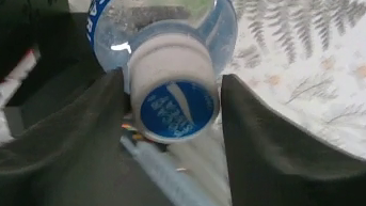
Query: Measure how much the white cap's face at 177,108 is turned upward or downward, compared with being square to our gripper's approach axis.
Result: 25° upward.
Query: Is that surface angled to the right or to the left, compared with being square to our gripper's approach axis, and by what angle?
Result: 3° to the right.
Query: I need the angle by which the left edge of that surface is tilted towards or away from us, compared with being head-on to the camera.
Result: 3° towards us.
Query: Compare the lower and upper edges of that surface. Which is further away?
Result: The lower edge.
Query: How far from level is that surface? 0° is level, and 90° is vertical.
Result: 55°.
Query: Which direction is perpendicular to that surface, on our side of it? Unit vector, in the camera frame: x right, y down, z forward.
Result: x=0.05, y=0.58, z=-0.81
